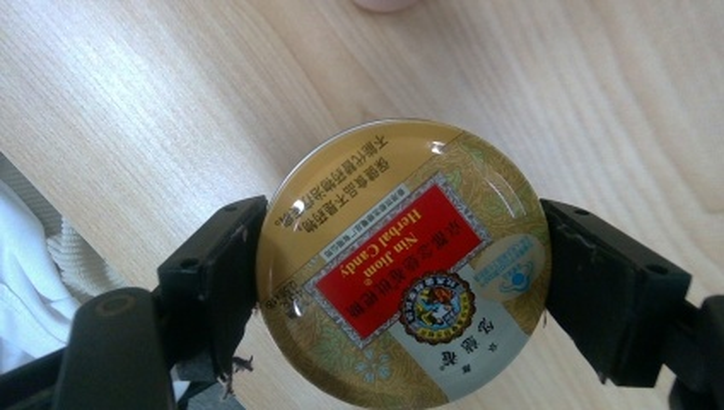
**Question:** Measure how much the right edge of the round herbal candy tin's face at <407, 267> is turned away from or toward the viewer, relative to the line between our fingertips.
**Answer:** away from the viewer by 2 deg

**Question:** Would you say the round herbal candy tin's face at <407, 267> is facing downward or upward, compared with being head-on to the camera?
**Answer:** downward

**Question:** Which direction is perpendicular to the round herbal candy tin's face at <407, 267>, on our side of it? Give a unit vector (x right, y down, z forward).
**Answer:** x=0.04, y=0.10, z=-0.99

